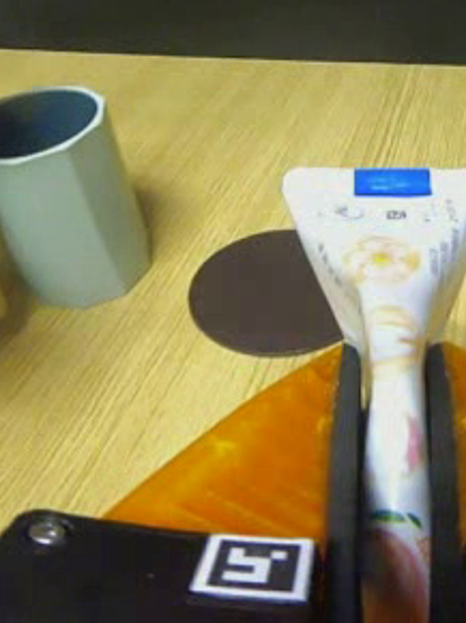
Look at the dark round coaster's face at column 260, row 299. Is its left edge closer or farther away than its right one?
farther away

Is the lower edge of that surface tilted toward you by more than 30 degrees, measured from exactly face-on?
yes

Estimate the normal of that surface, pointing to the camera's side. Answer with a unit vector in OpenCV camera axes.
(-0.21, -0.62, -0.76)

